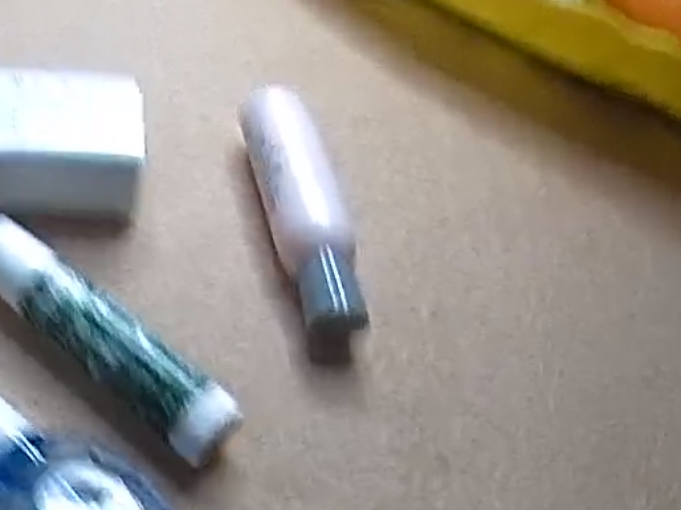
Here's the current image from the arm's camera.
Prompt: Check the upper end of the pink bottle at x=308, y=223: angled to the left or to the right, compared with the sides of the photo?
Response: To the left

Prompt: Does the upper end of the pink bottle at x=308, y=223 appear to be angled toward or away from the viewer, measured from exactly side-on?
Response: Away from the viewer

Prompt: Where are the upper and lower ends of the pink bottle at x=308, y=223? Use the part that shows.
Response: x=266, y=86 and x=343, y=362

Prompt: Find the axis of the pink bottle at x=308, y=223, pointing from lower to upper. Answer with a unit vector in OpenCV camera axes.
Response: [-0.20, -0.84, 0.51]

